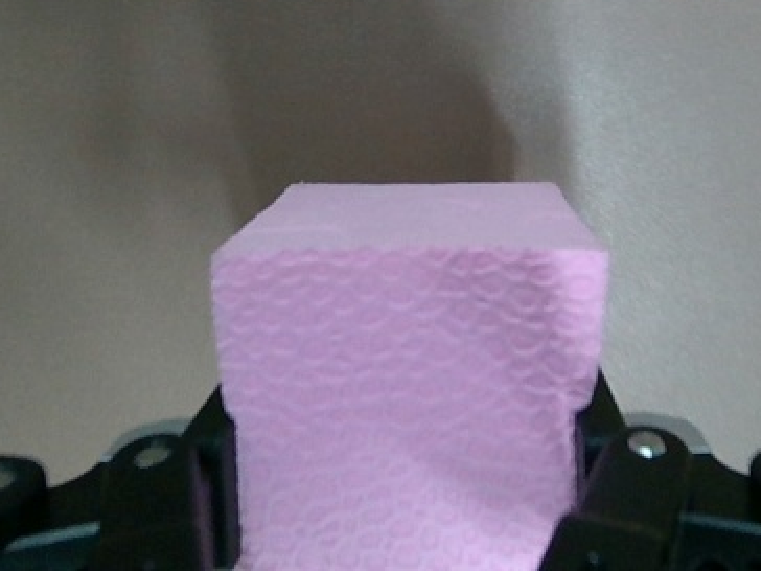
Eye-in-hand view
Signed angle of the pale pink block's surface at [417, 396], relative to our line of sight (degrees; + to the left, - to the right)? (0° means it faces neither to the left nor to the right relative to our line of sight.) 2
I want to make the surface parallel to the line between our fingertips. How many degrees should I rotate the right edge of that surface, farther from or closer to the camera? turn it 1 deg closer to the camera
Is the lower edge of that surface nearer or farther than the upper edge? farther
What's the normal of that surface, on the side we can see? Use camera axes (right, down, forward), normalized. (-0.08, 0.35, -0.93)
